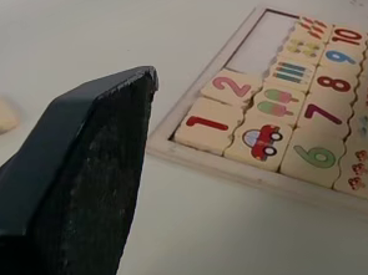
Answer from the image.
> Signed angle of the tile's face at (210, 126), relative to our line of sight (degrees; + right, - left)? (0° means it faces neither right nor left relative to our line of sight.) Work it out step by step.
Normal (right, down, forward): x=0.00, y=-0.76, z=-0.65
Result: 2
